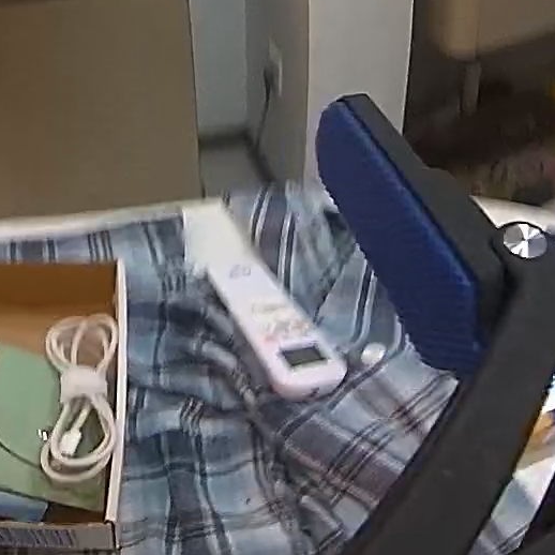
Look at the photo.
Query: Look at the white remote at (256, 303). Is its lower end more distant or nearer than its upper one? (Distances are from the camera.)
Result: Nearer
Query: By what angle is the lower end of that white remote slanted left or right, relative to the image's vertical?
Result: Right by 35°
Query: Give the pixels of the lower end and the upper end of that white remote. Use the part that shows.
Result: (323, 398) and (189, 205)
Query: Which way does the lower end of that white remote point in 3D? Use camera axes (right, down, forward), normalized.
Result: [0.39, 0.49, -0.78]
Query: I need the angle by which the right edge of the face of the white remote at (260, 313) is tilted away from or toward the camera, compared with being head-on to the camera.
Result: Away from the camera by 8°
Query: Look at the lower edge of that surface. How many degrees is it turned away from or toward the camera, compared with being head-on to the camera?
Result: Toward the camera by 56°
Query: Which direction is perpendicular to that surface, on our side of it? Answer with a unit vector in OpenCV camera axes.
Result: [0.08, -0.85, -0.52]
